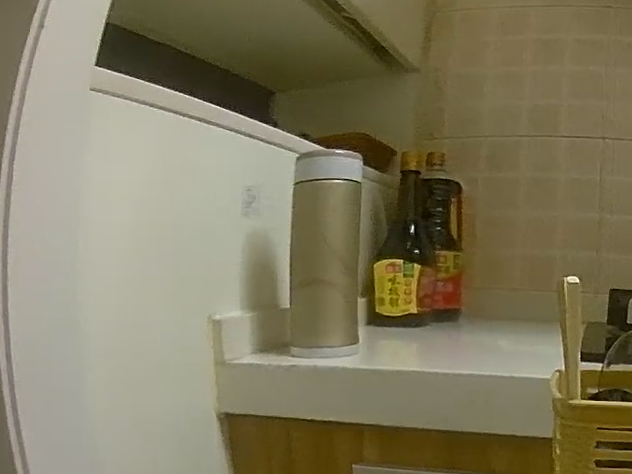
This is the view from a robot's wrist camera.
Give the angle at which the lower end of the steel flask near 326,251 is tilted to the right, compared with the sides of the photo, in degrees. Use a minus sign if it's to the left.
-2
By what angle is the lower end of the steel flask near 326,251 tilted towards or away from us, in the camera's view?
3° towards
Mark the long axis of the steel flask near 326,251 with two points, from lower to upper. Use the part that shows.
326,356 and 332,148
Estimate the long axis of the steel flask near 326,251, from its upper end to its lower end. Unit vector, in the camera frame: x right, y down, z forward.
x=-0.01, y=1.00, z=-0.08
